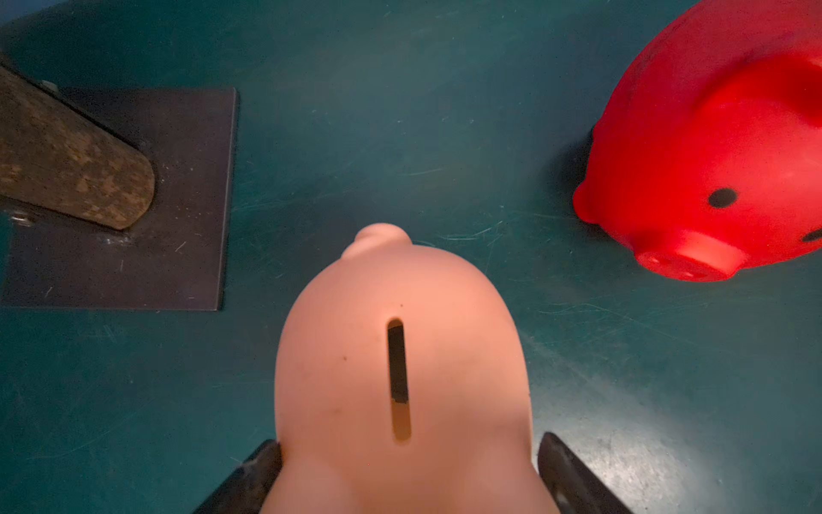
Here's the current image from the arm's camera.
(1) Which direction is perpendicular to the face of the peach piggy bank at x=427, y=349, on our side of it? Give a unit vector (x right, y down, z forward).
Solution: [0.03, -0.36, -0.93]
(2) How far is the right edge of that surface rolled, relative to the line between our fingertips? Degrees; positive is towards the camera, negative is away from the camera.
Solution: -1
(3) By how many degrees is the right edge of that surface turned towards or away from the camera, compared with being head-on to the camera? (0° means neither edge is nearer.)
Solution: 5° away.
